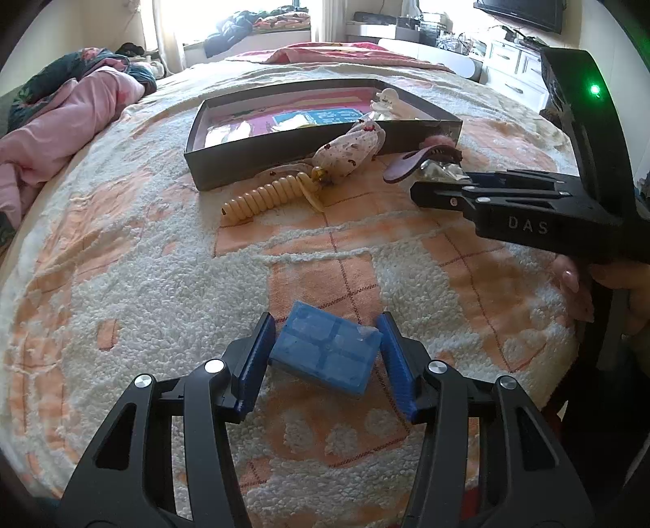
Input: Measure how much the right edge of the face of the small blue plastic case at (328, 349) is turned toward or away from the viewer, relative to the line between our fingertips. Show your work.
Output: Normal (right, down, forward): x=0.07, y=-0.53, z=-0.84
Line between the fingertips: x=1.00, y=0.01, z=0.02
Result: Away by 3 degrees
